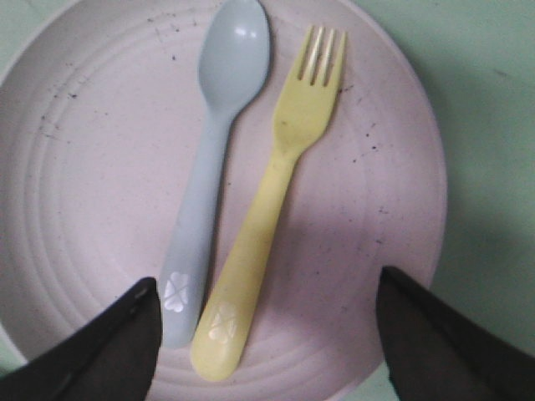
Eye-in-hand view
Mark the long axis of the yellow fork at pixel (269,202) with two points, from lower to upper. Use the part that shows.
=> (204,378) and (333,29)
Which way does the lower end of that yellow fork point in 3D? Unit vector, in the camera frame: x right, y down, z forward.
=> (-0.35, 0.94, -0.06)
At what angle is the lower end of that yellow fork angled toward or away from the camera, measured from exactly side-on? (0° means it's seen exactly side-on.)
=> 4 degrees toward
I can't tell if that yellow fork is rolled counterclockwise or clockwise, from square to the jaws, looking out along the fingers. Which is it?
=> clockwise
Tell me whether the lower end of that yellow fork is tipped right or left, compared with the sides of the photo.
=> left
